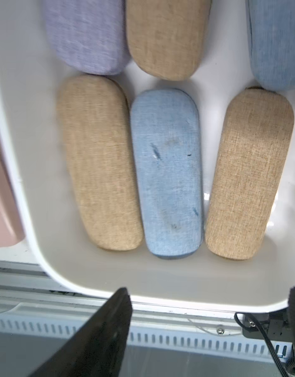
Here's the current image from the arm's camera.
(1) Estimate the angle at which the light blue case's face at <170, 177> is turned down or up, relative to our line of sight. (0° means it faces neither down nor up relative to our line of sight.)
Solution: down by 15°
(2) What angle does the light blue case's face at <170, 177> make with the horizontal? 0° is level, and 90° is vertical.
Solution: 12°
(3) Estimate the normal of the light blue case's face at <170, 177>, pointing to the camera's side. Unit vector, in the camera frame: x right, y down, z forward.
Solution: (-0.11, 0.31, -0.94)
